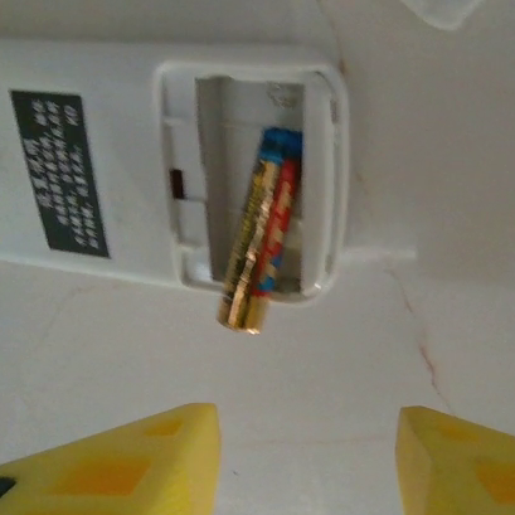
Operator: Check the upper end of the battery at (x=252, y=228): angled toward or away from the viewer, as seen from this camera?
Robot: Toward
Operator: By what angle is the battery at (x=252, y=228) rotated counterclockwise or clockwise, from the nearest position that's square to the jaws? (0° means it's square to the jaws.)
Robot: CW by 15°
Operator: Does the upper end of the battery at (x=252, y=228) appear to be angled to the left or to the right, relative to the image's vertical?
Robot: Right
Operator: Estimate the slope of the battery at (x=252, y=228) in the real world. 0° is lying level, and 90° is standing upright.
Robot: 13°
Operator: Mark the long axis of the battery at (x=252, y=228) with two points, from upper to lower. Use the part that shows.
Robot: (x=277, y=126) and (x=228, y=328)
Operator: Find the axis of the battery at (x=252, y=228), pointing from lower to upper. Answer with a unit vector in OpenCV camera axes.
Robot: [0.23, -0.92, -0.33]
